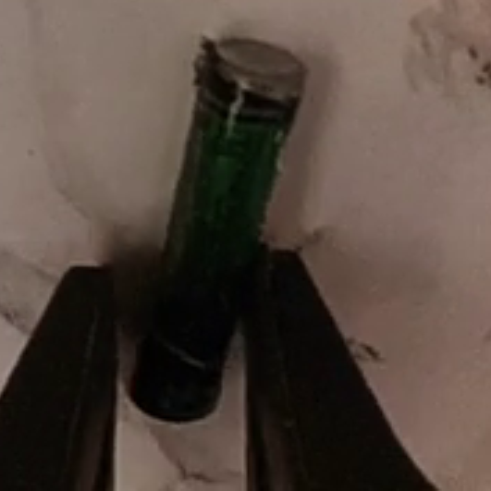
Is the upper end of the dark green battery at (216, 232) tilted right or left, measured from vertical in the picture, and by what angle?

14° right

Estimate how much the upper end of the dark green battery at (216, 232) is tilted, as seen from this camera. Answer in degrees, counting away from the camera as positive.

-32

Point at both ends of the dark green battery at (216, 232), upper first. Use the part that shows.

(260, 41) and (167, 422)

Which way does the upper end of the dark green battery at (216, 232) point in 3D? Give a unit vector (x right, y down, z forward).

[0.21, -0.83, -0.52]

